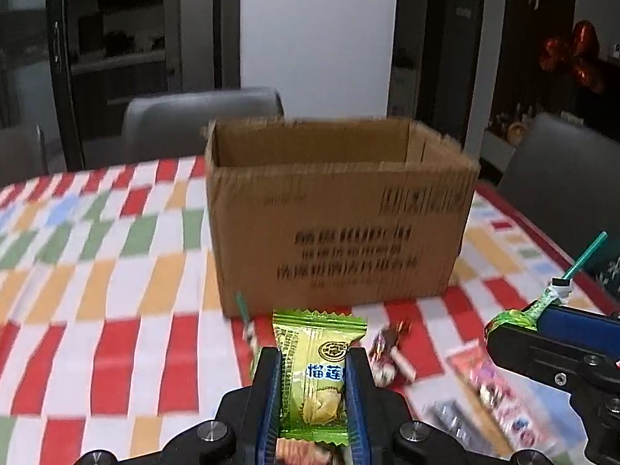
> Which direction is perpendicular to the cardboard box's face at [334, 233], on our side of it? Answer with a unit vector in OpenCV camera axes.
x=0.17, y=0.54, z=-0.82
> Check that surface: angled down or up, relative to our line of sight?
Down.
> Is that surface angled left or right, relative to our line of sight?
Right.
